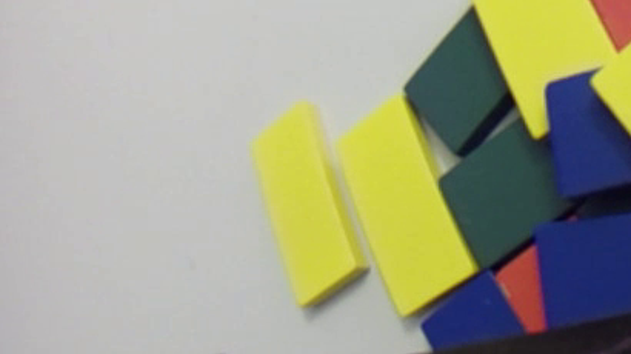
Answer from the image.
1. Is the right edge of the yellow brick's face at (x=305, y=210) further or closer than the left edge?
closer
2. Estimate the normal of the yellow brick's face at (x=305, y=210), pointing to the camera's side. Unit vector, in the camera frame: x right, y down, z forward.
[-0.63, -0.11, -0.77]
